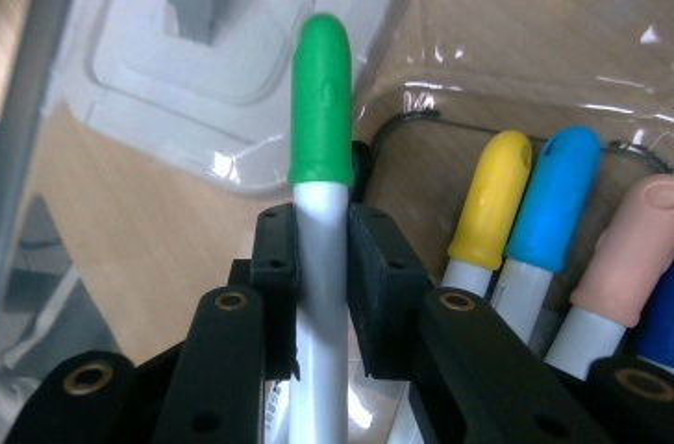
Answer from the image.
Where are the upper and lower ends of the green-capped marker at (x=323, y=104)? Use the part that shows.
(x=324, y=13) and (x=322, y=186)
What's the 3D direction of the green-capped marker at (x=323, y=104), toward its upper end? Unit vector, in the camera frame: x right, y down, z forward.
(0.01, -1.00, 0.10)
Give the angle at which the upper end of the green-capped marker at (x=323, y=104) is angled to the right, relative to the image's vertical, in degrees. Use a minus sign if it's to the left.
1
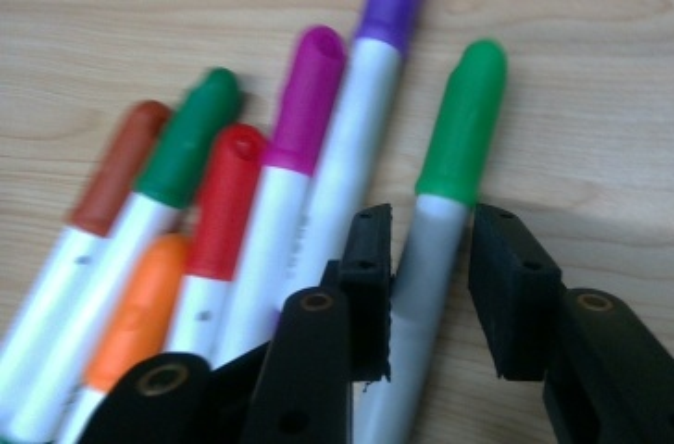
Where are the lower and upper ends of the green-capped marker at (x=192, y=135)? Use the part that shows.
(x=152, y=198) and (x=232, y=73)
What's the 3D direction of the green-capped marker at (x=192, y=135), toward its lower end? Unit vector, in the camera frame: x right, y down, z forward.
(-0.48, 0.87, -0.07)
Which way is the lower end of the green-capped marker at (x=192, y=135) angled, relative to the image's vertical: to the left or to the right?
Left.
